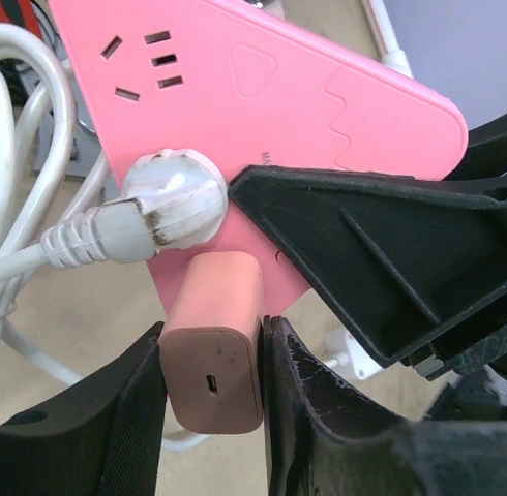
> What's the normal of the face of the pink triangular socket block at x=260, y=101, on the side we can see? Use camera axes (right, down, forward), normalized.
(0.00, 0.45, -0.89)
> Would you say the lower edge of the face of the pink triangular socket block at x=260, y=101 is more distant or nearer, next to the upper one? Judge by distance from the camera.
More distant
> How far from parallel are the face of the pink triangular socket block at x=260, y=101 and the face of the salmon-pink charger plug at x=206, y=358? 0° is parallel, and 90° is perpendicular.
6 deg
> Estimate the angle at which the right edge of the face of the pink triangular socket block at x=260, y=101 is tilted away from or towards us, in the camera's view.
1 deg away from us
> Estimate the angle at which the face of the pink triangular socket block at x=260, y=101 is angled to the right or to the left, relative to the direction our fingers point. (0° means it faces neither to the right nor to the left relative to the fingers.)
1 deg to the left
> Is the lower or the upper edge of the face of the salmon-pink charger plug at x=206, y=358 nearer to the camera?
The upper edge
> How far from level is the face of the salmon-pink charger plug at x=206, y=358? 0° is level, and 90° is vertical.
52 deg
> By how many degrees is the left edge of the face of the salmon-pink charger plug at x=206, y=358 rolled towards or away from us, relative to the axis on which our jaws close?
5 deg away from us
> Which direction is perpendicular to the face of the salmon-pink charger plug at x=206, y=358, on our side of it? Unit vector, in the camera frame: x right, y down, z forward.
(-0.06, 0.36, -0.93)
